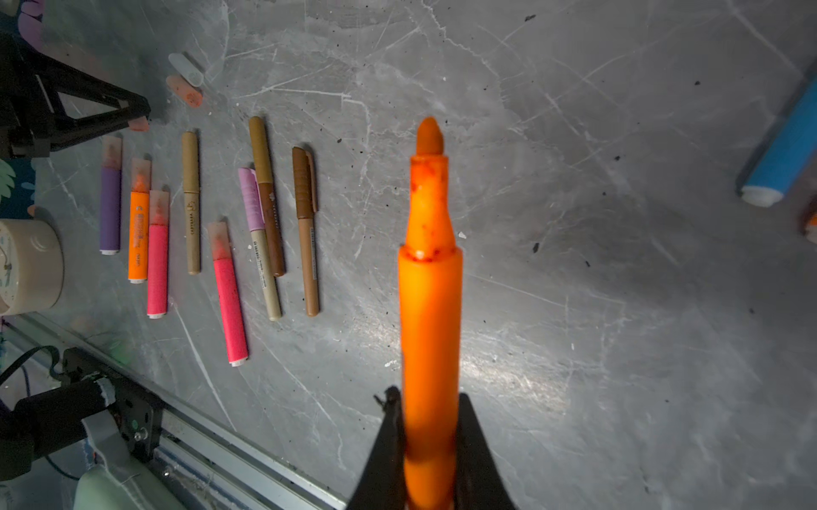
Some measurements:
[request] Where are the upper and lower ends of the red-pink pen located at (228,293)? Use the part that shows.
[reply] (216,222) and (239,365)
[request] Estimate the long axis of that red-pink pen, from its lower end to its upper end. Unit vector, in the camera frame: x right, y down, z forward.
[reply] [-0.21, -0.98, 0.04]
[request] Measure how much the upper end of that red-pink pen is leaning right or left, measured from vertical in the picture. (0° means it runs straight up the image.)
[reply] 9 degrees left
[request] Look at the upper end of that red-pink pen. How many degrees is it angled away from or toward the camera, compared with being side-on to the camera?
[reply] 3 degrees away from the camera
